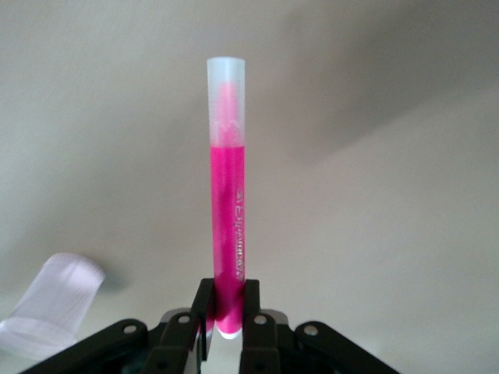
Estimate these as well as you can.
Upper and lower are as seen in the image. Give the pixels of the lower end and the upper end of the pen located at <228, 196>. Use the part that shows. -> <230, 338> and <226, 57>
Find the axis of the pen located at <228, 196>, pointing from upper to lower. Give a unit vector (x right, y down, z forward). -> [0.00, 0.97, 0.24]
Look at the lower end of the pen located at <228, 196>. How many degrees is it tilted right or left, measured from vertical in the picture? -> Right by 1°.
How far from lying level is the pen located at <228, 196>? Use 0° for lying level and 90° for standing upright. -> 26°.
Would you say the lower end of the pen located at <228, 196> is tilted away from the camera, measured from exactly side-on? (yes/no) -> Yes.
